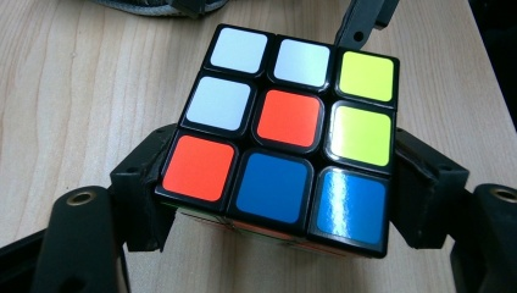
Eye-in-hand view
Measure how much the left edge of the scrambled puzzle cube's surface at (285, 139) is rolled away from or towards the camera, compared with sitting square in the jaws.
1 deg away from the camera
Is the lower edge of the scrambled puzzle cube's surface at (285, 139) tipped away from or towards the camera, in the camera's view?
towards the camera
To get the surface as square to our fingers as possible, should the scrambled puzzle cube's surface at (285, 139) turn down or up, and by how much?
turn it 39 deg down
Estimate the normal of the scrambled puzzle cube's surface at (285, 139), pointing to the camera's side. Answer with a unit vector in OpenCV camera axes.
x=-0.02, y=-0.36, z=-0.93
